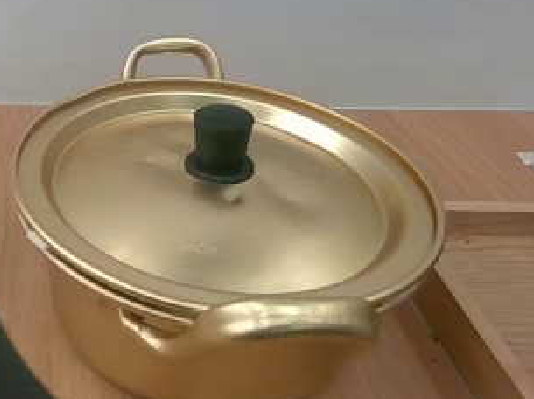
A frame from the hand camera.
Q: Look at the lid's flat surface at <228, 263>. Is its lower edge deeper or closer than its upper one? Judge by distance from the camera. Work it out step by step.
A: Normal (right, down, forward): (0.17, -0.82, -0.55)
Result: Closer
